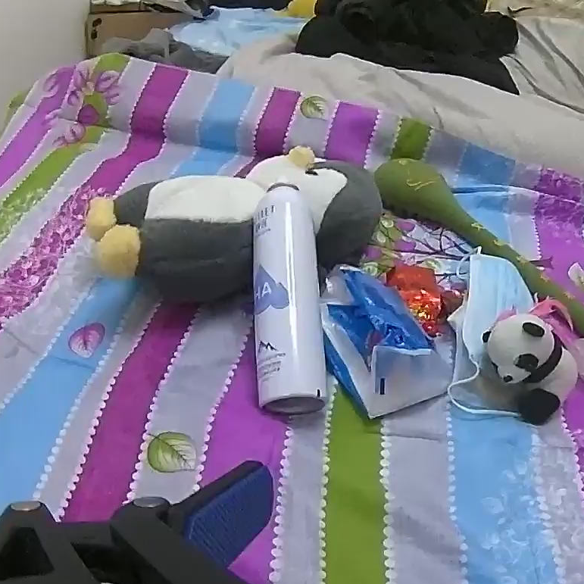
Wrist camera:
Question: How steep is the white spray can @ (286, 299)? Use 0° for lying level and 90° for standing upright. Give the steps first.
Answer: Ends: upper (281, 183); lower (296, 414)
Axis, lower to upper (right, down, forward): (-0.06, -0.88, 0.47)
Up: (0.02, -0.77, -0.64)
Result: 22 degrees.

